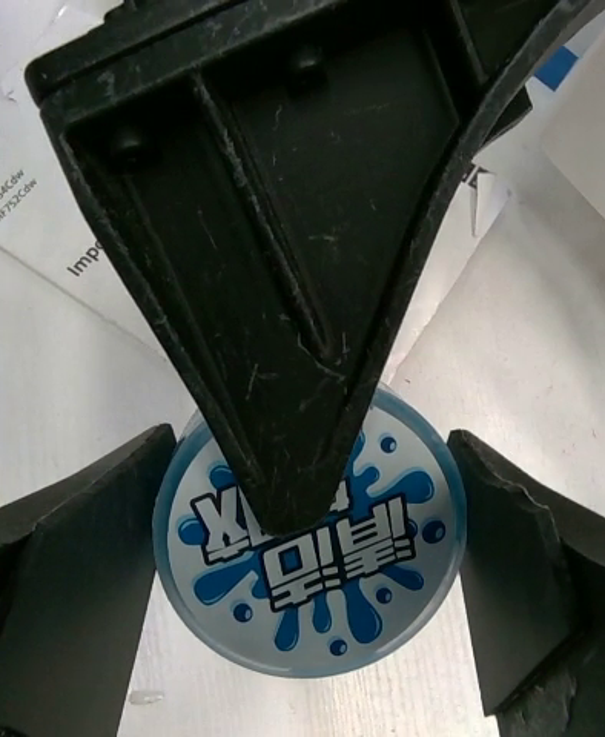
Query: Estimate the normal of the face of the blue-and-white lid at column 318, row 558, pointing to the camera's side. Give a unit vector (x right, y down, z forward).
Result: (0.08, 0.07, -0.99)
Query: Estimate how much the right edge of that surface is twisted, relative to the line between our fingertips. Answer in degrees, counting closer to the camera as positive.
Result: -8
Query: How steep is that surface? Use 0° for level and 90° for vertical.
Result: 22 degrees
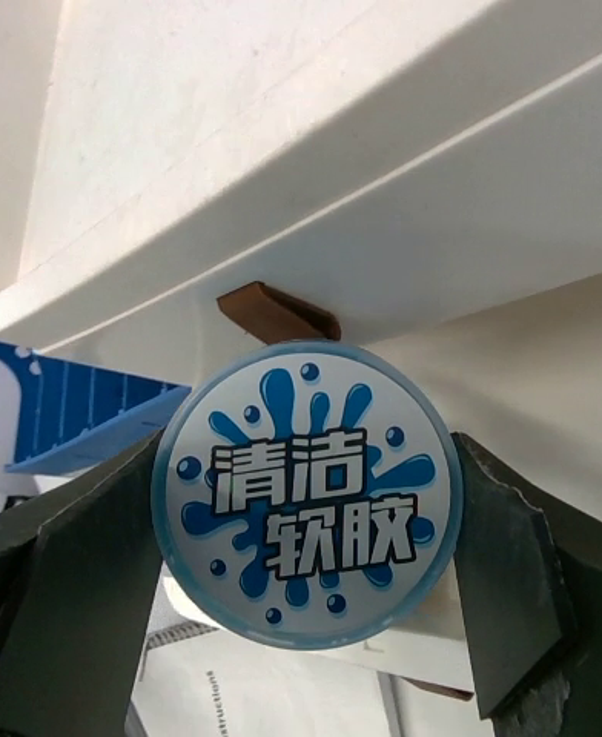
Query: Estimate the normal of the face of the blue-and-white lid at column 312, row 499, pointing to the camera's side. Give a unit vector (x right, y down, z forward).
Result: (0.03, -0.11, -0.99)
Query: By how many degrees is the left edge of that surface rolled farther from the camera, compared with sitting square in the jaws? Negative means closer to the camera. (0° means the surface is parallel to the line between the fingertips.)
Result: -5
